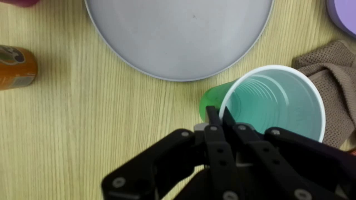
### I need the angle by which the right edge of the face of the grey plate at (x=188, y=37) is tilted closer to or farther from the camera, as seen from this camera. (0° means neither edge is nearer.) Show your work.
Normal (right, down, forward): (0.08, 0.14, -0.99)
Result: farther by 8 degrees

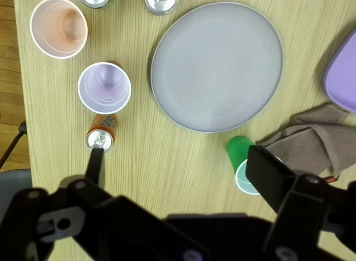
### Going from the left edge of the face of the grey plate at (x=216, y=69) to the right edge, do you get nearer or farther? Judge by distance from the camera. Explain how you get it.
Normal (right, down, forward): (0.12, 0.37, -0.92)
Result: farther

